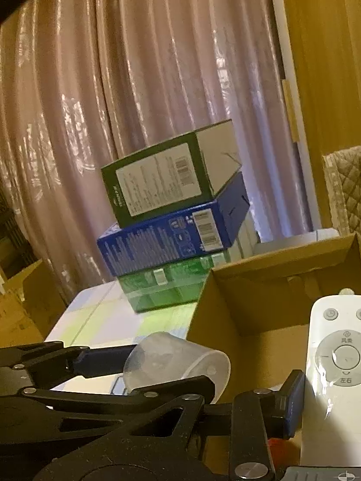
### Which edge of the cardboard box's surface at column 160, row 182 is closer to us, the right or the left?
Right.

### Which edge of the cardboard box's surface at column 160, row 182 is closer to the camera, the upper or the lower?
Upper.

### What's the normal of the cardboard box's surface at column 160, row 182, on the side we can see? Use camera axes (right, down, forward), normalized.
[-0.32, 0.43, -0.84]

